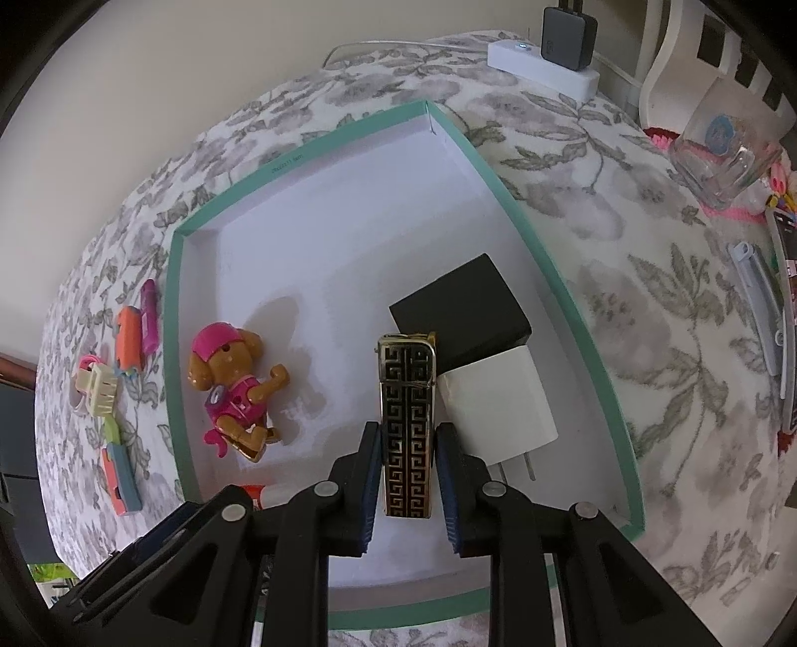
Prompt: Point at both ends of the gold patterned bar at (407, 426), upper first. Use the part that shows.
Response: (406, 333) and (408, 518)

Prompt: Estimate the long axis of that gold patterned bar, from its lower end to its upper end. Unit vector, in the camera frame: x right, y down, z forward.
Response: (-0.01, -1.00, -0.06)

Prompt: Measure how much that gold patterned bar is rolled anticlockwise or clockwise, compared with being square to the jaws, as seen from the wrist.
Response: Anticlockwise by 1 degree

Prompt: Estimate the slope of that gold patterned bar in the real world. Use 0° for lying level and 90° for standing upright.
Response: 22 degrees

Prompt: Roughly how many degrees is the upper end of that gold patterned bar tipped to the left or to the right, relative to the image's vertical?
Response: 0 degrees

